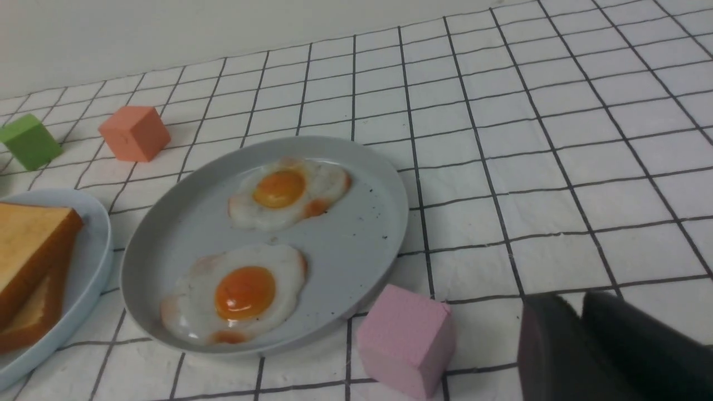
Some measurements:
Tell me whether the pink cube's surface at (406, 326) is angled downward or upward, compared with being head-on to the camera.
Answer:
Up.
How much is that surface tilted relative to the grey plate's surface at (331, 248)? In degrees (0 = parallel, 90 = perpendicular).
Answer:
6 degrees.
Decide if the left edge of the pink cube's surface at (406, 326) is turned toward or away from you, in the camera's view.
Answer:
Away.
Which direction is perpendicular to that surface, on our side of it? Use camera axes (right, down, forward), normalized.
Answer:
[-0.25, -0.70, -0.67]
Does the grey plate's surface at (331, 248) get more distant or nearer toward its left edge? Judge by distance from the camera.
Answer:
More distant.
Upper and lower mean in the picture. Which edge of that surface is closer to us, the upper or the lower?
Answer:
Lower.
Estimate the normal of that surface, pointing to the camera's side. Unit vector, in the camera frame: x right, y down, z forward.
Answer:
[-0.15, -0.71, -0.69]
